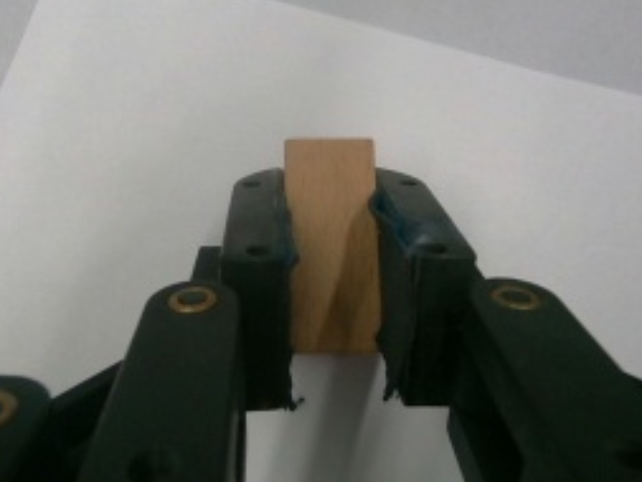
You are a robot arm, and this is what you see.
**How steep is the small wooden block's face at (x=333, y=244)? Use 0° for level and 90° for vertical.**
9 degrees.

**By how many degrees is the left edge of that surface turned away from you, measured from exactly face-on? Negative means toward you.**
-3

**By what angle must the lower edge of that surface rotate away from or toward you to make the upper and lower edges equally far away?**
Turn it away from me by 4 degrees.

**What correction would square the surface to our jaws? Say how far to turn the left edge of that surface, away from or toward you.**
0 degrees.

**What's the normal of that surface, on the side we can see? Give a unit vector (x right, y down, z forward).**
x=0.04, y=-0.08, z=-1.00

